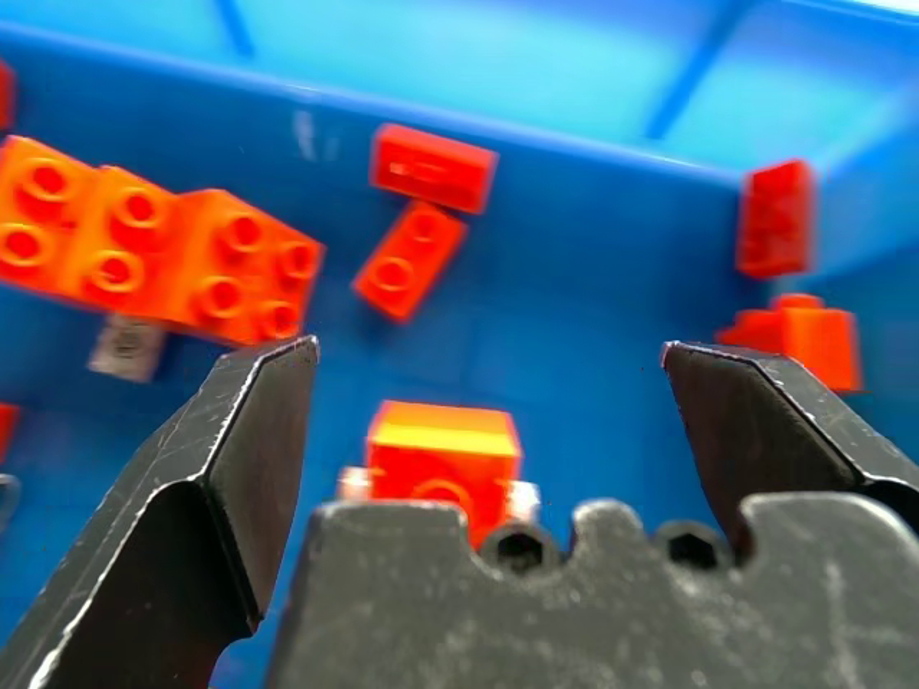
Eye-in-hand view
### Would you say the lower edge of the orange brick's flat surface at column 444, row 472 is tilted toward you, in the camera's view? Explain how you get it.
Normal (right, down, forward): x=0.00, y=0.10, z=-1.00
Result: No.

